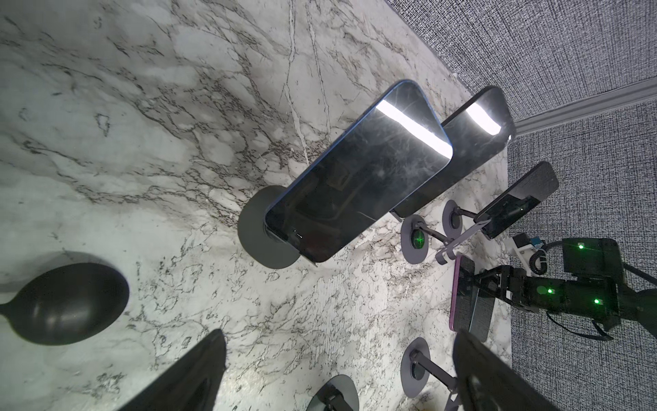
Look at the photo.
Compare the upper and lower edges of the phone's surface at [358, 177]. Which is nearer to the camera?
Upper.
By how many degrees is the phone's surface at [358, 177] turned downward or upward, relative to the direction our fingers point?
4 deg down.
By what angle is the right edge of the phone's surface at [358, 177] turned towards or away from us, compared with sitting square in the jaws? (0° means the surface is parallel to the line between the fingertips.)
5 deg away.
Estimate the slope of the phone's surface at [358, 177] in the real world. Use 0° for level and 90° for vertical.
45 deg.
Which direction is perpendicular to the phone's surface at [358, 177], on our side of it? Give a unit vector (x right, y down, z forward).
x=0.07, y=0.49, z=-0.87
